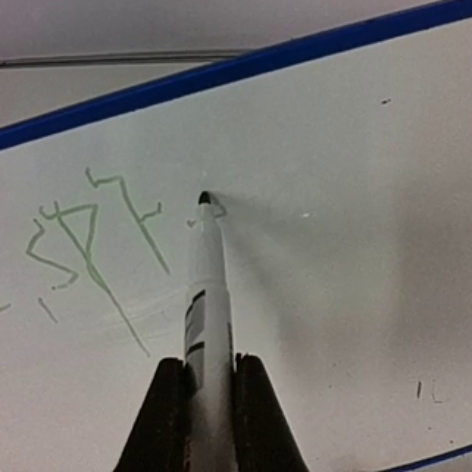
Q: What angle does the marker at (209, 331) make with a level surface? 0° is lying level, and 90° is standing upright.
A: 19°
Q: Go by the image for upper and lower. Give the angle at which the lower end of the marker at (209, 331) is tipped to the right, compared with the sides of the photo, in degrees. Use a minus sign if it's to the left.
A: 1
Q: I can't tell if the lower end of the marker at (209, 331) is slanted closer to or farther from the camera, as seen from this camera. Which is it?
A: Closer
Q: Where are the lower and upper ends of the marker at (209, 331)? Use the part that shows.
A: (211, 471) and (206, 191)
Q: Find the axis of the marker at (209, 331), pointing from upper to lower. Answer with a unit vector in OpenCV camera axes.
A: x=0.06, y=0.50, z=-0.86
